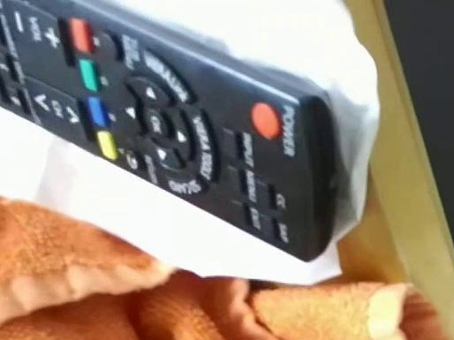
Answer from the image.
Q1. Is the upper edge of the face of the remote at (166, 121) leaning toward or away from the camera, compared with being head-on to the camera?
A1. Toward the camera

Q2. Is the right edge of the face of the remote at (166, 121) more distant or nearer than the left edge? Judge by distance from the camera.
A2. Nearer

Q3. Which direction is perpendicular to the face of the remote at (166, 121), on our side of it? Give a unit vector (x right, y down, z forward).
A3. x=-0.74, y=0.33, z=-0.58

